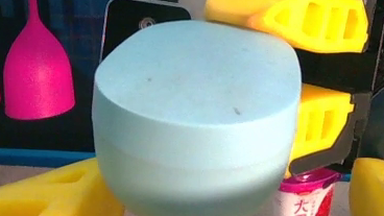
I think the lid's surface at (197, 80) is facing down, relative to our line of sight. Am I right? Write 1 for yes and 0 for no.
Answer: 0
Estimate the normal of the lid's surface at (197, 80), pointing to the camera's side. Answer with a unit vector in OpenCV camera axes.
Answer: (0.06, -0.83, -0.56)
